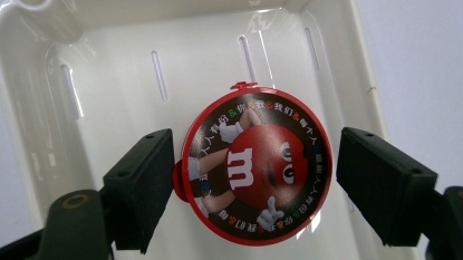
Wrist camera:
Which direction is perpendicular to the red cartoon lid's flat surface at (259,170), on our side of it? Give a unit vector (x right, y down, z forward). (0.09, -0.01, -1.00)
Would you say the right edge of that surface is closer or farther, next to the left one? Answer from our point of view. farther
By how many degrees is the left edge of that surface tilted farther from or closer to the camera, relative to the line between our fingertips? closer by 6°
